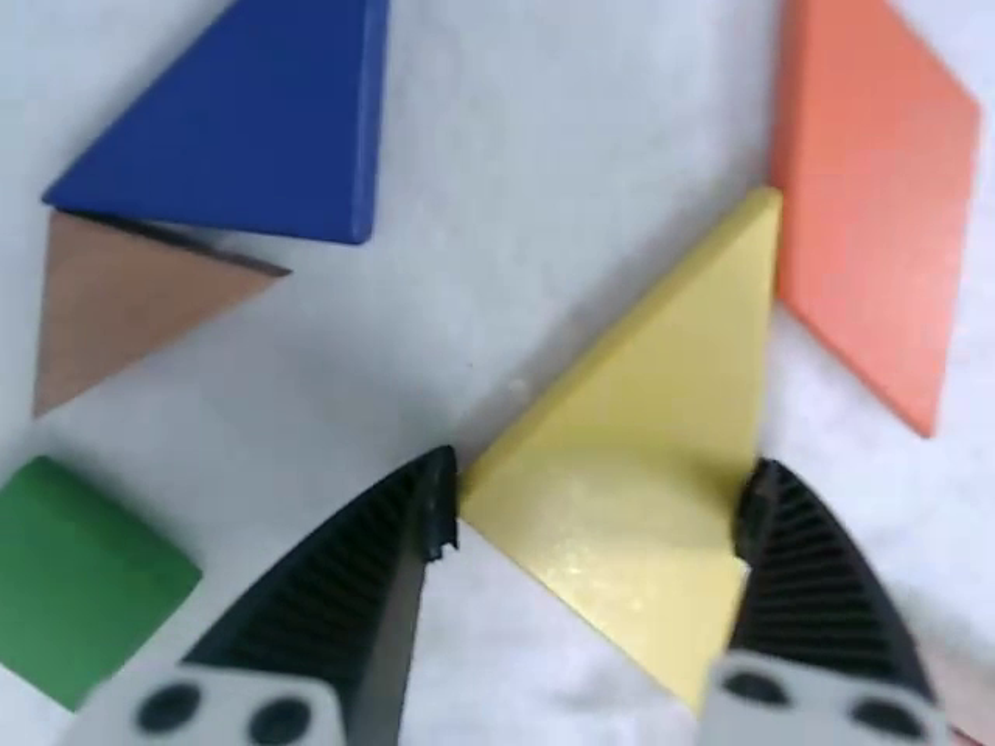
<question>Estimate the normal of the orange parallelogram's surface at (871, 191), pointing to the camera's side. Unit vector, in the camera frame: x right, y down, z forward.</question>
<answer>(0.03, 0.34, -0.94)</answer>
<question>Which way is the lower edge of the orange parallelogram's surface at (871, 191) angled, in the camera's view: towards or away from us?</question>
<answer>Away.</answer>
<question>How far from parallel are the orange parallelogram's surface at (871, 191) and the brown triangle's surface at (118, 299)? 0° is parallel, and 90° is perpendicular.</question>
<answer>3°.</answer>
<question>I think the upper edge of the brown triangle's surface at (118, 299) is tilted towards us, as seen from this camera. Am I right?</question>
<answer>Yep.</answer>
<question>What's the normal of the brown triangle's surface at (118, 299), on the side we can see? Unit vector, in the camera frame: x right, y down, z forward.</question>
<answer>(-0.01, 0.38, -0.92)</answer>
